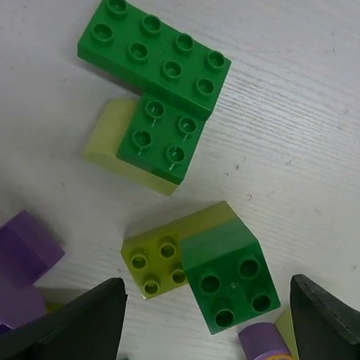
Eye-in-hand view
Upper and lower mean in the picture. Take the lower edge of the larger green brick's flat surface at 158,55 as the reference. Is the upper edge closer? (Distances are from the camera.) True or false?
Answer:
false
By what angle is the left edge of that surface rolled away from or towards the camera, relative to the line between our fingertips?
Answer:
19° towards the camera
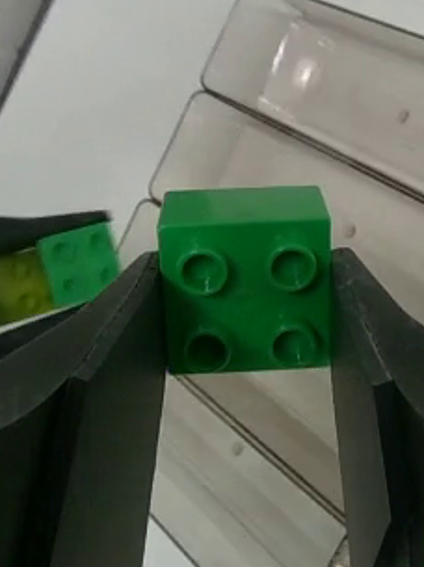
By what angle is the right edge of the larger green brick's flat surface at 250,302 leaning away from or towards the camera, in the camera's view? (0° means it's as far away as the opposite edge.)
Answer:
0°
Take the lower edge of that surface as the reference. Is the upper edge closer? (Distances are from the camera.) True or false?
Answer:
true
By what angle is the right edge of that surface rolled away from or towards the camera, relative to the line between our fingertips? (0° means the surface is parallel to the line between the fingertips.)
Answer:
2° away from the camera
